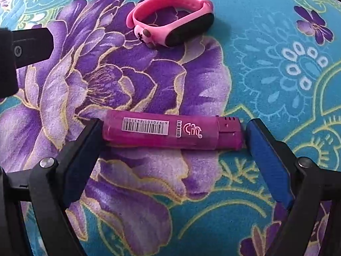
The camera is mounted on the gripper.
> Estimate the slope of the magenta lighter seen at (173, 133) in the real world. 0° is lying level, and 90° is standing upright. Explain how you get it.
Ends: left (102, 126); right (245, 133)
Axis, right to left (right, down, forward): (-1.00, -0.05, 0.05)
Up: (-0.01, -0.30, -0.96)
Result: 1°
